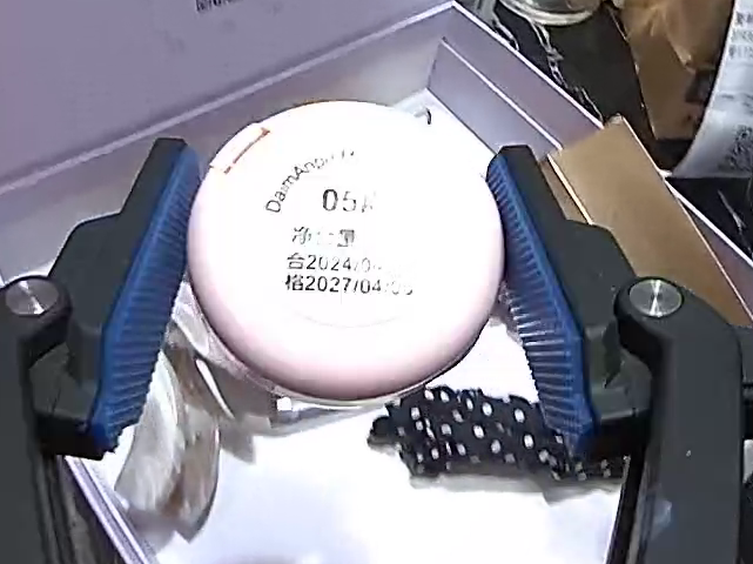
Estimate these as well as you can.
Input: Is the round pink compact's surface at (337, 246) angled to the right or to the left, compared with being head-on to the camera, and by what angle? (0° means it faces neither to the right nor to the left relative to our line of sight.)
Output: To the right by 5 degrees
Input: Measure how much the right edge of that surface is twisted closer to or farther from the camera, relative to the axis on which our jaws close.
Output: Farther from the camera by 3 degrees
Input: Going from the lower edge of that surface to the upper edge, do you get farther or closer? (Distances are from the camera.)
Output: Farther
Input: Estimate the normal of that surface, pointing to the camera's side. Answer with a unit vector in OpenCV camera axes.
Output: [0.12, -0.26, -0.96]
